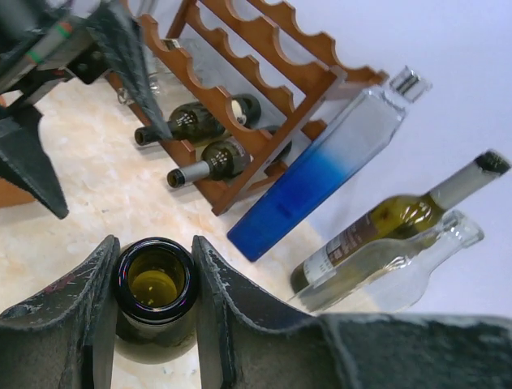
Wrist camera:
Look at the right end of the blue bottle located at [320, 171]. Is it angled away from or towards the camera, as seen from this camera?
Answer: Towards the camera.
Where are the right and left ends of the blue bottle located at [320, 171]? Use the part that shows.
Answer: [418, 74] and [239, 250]
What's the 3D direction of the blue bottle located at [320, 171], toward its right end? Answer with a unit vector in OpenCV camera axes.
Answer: x=0.56, y=-0.64, z=-0.52
